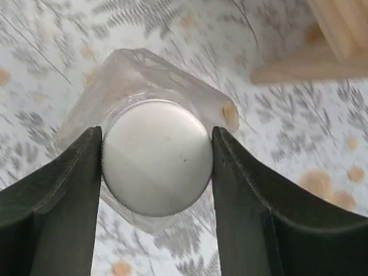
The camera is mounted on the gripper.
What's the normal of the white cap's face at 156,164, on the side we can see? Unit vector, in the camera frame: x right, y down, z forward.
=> x=0.06, y=0.12, z=-0.99
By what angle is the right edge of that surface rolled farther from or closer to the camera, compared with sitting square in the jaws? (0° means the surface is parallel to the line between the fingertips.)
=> farther from the camera by 1 deg
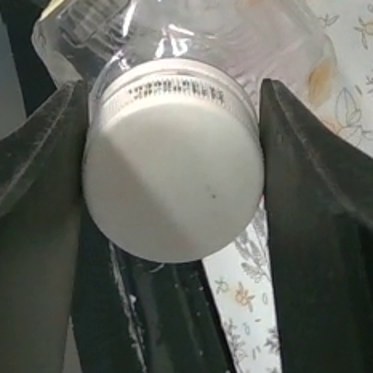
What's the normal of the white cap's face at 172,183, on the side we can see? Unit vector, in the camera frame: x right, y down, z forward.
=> x=0.05, y=0.52, z=-0.85
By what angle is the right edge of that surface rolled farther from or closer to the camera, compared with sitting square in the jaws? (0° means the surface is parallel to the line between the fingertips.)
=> farther from the camera by 3 deg
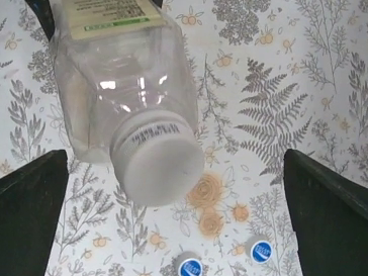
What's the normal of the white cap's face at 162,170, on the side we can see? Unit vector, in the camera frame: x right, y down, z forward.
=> x=0.39, y=0.60, z=-0.70
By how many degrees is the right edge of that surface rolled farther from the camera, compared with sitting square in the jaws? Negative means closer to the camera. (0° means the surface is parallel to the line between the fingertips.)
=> 23
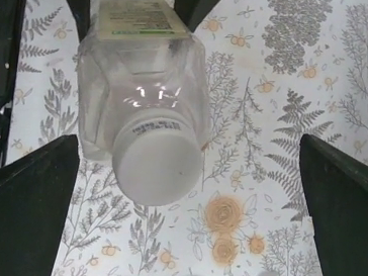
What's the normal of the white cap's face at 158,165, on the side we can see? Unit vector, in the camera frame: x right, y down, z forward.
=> x=0.18, y=0.49, z=-0.85
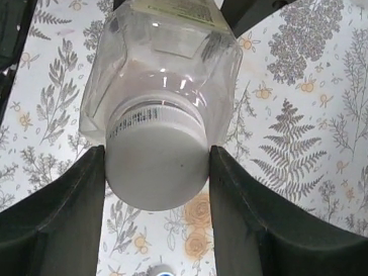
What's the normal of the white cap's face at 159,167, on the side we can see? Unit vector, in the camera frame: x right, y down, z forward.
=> x=0.12, y=0.46, z=-0.88
